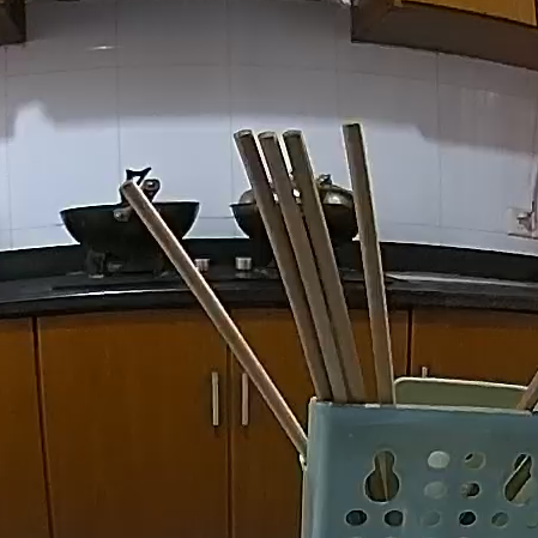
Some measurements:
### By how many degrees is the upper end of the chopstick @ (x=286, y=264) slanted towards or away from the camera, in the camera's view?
Towards the camera by 24°

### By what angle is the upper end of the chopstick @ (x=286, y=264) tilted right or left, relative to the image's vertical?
Left by 17°

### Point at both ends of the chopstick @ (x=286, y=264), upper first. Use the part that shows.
(x=243, y=129) and (x=326, y=401)

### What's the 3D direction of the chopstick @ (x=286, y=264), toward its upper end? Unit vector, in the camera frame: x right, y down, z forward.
x=-0.27, y=-0.88, z=-0.39

